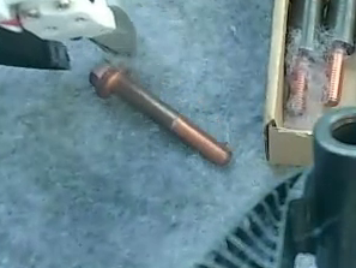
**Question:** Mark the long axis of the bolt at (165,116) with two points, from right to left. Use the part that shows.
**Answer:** (229,162) and (95,67)

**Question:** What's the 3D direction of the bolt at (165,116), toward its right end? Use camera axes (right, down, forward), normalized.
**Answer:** (0.76, 0.58, -0.29)

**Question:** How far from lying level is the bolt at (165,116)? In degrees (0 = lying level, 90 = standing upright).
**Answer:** 3°

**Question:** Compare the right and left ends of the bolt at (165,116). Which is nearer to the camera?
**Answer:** right

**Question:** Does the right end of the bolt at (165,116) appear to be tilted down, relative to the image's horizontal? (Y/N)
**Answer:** Y

